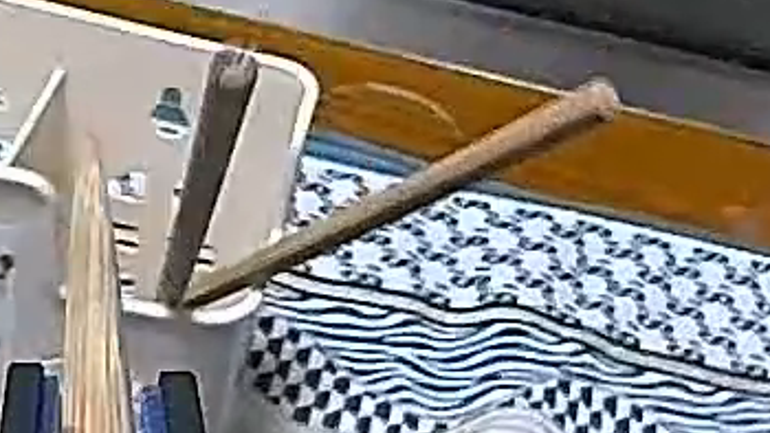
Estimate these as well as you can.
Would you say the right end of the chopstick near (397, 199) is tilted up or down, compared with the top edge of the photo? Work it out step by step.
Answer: Ends: right (616, 91); left (175, 303)
Result: up
